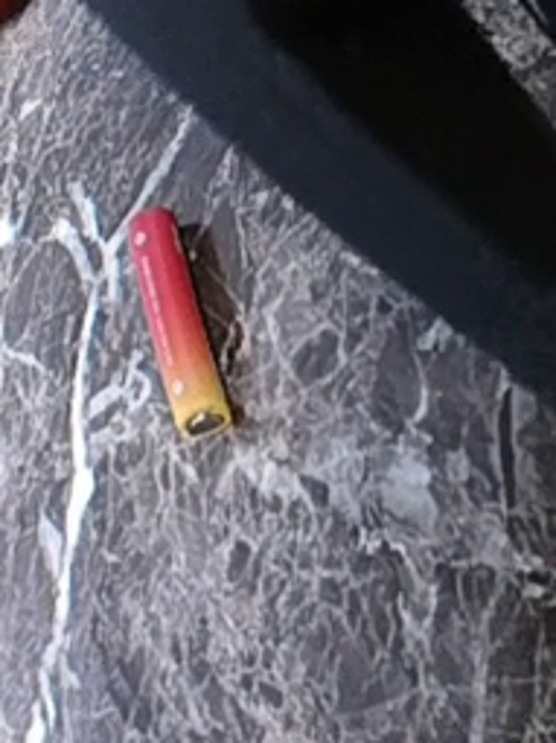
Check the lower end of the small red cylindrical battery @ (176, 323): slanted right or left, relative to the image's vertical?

right

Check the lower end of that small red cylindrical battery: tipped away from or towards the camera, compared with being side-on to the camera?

towards the camera

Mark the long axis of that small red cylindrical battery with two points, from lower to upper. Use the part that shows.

(208, 434) and (149, 210)

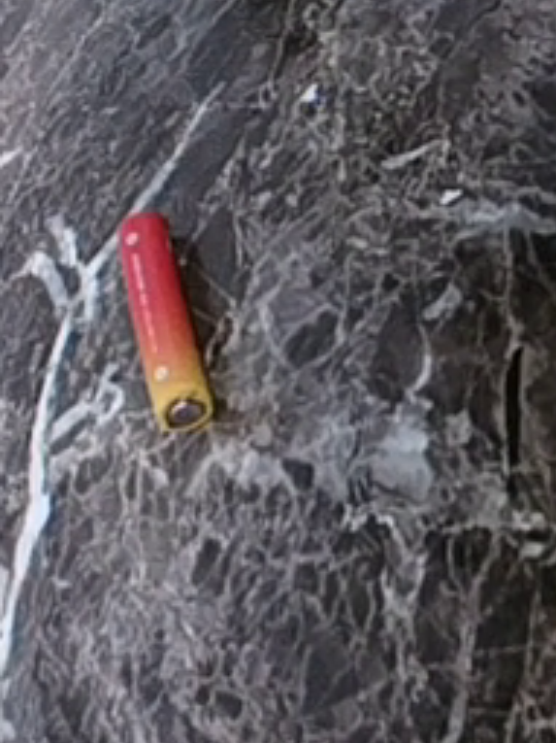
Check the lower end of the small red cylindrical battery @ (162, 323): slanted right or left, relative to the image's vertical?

right

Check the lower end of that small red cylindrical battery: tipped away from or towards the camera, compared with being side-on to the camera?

towards the camera

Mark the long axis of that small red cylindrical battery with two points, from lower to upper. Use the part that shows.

(191, 431) and (137, 214)

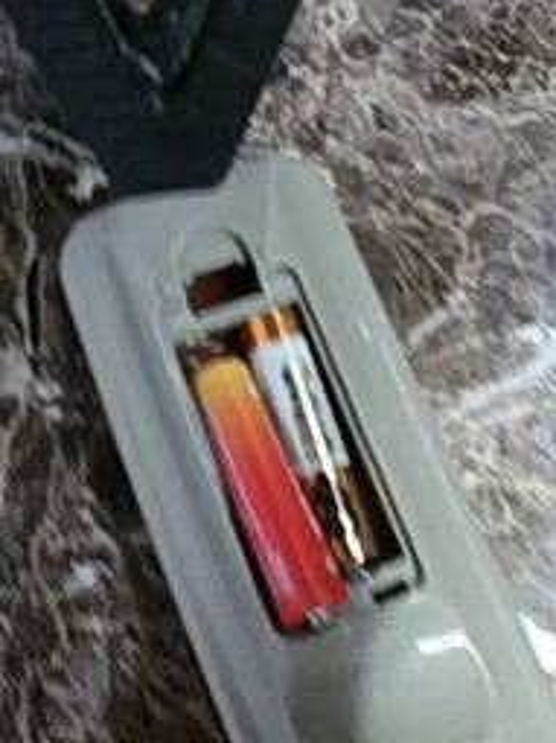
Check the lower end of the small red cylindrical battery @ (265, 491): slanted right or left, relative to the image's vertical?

right

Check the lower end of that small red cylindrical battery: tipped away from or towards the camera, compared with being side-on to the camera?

towards the camera

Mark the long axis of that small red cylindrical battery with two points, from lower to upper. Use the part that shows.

(318, 624) and (213, 358)

